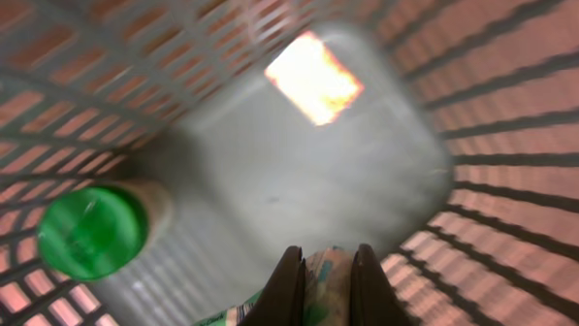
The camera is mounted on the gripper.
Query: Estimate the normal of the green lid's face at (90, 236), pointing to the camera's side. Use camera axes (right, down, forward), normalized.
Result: x=0.11, y=0.05, z=-0.99
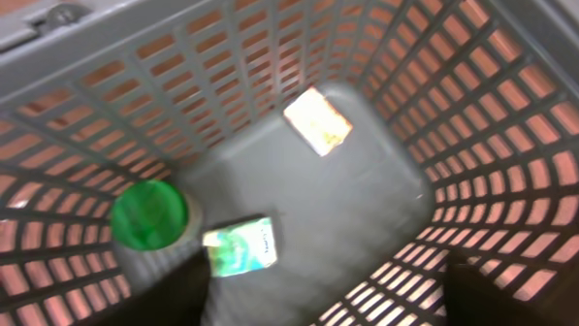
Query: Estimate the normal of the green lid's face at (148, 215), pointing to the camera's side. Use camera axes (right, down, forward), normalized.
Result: x=0.09, y=-0.22, z=-0.97
